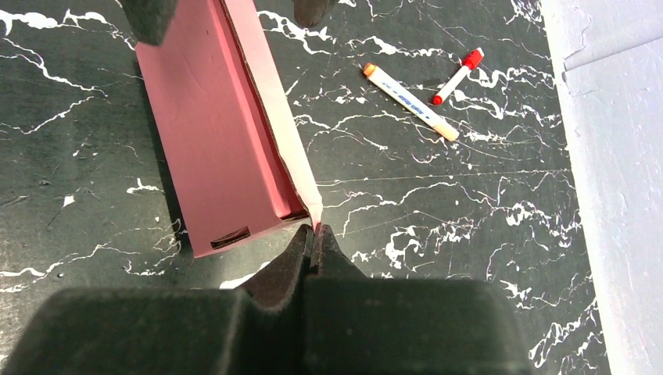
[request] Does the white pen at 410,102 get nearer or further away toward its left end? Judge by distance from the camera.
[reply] nearer
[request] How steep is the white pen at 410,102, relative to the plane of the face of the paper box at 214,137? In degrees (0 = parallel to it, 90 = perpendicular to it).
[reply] 52°
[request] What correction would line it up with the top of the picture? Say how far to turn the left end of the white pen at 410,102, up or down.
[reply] turn it 38° down
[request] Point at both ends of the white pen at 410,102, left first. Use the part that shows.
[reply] 365,66 and 456,138
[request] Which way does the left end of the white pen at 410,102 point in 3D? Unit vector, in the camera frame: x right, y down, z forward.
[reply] x=-0.79, y=-0.42, z=-0.45
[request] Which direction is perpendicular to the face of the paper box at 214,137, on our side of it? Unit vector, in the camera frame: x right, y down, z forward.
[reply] x=-0.65, y=0.14, z=-0.75
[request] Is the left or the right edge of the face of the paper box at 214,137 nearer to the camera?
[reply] the right edge
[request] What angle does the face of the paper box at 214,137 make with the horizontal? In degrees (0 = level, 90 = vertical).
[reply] 76°
